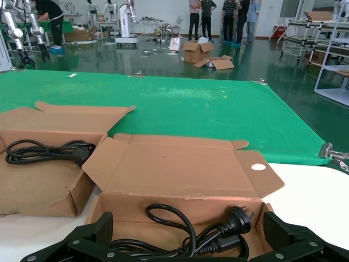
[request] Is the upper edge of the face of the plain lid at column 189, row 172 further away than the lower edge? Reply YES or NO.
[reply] YES
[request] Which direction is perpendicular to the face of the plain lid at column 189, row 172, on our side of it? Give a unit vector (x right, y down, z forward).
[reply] (0.04, -0.92, -0.38)
